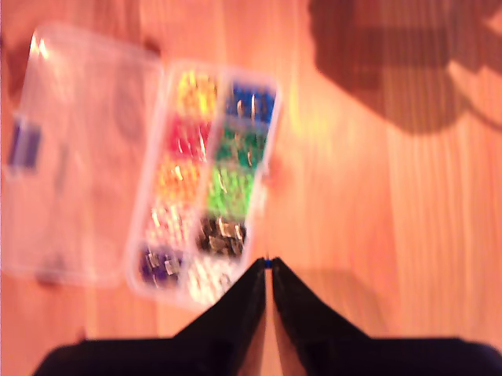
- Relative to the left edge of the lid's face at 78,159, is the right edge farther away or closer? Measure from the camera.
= closer
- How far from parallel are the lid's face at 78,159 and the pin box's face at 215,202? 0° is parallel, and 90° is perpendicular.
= 5 degrees
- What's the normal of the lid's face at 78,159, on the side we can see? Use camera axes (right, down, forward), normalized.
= [-0.17, -0.02, -0.99]
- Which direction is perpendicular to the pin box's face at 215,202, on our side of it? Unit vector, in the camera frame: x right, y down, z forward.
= [-0.25, -0.04, -0.97]
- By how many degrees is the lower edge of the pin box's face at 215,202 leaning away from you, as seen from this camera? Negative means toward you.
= 0
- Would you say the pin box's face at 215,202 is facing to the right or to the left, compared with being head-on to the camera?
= to the left
